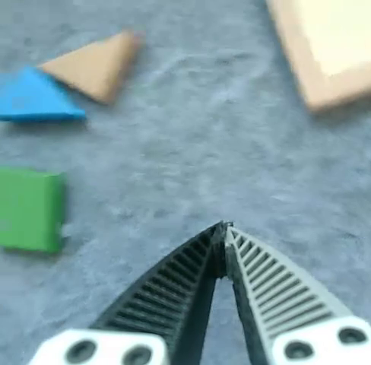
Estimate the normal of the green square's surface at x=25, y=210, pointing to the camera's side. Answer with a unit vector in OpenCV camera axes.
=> x=-0.31, y=-0.04, z=-0.95
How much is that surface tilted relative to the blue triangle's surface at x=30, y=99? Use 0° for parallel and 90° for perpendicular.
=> 3°
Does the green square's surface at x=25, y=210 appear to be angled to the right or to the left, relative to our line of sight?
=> Left
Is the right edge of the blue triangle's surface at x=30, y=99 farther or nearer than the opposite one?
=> Nearer
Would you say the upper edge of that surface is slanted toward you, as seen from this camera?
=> Nope
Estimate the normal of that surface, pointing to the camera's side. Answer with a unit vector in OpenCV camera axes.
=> x=-0.32, y=-0.09, z=-0.94
